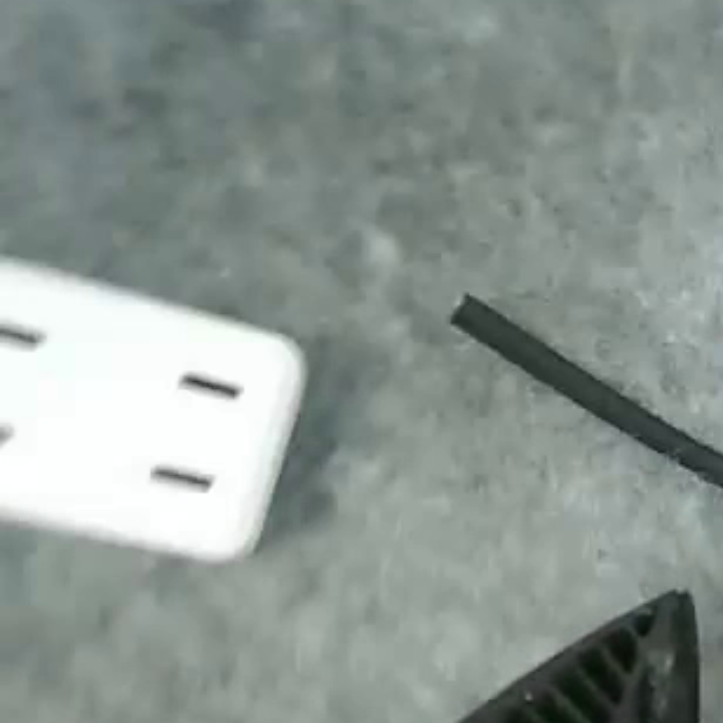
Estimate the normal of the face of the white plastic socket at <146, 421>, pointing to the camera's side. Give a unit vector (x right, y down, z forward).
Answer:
x=0.08, y=-0.16, z=-0.98
